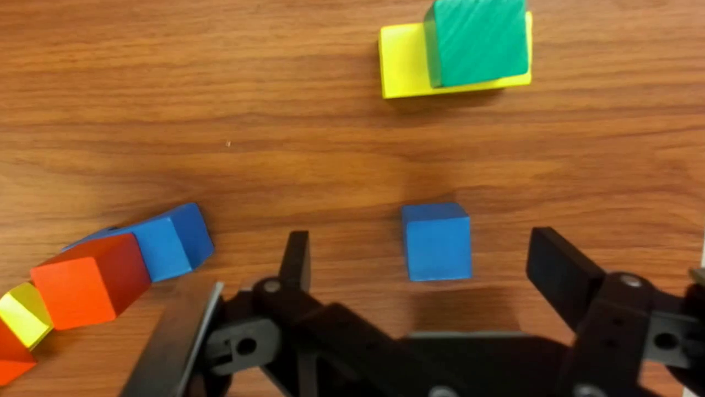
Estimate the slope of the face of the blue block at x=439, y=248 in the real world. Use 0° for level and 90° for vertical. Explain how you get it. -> Normal (right, down, forward): (-0.10, 0.21, -0.97)
Up: (-0.06, 0.23, -0.97)
Result: 2°
